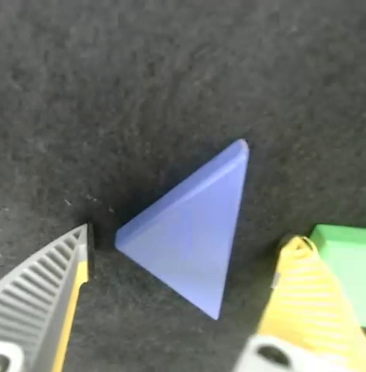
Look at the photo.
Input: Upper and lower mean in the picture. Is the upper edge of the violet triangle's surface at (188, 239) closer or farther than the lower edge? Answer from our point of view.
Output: closer
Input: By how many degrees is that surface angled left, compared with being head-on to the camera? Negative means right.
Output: -6
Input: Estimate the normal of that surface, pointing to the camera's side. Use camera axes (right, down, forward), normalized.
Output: [0.08, 0.60, -0.79]
